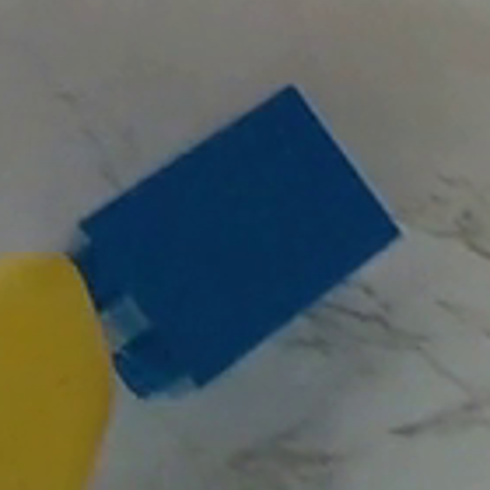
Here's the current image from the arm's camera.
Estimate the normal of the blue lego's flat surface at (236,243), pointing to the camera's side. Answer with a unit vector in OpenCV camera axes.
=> x=0.17, y=-0.11, z=-0.98
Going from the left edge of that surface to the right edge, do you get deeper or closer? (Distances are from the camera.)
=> Deeper
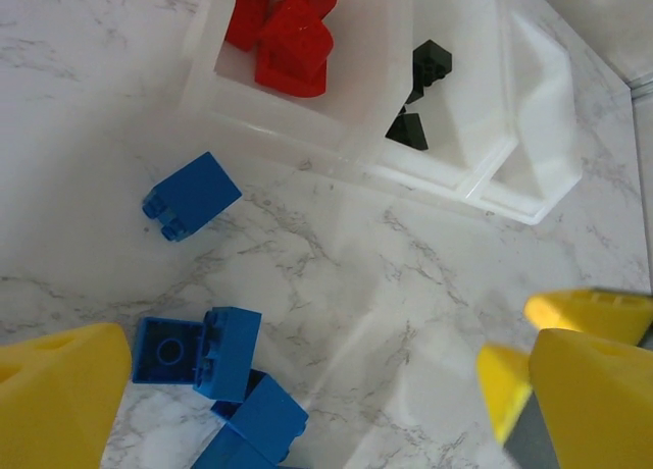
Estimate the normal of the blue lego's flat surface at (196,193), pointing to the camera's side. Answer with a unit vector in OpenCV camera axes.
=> x=0.56, y=-0.14, z=-0.82
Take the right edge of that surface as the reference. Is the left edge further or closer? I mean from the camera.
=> Closer
